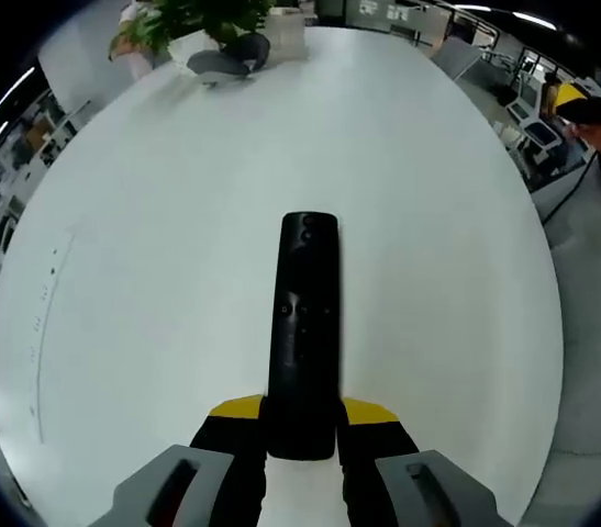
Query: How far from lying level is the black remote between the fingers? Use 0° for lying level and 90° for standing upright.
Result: 0 degrees
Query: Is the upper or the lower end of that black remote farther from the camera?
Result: Upper
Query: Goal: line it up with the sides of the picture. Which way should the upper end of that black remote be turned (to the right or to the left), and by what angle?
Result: Turn it left by 3 degrees
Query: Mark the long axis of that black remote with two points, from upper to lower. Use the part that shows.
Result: <312, 212> and <300, 459>
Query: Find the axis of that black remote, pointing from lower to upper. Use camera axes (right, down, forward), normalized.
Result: (0.06, -0.91, 0.41)
